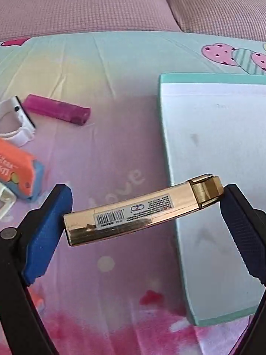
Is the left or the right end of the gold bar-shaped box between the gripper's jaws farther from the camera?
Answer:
Right
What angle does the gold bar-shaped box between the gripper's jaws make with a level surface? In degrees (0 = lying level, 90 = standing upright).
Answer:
5 deg
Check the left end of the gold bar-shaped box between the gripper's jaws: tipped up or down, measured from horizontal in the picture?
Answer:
Down
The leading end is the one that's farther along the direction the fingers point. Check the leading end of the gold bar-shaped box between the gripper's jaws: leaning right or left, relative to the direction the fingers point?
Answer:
Right
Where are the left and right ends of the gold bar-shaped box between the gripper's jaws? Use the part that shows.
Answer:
x=65, y=233 and x=221, y=184
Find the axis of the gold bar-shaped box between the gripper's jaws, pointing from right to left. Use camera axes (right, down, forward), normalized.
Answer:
x=-0.95, y=0.26, z=-0.19
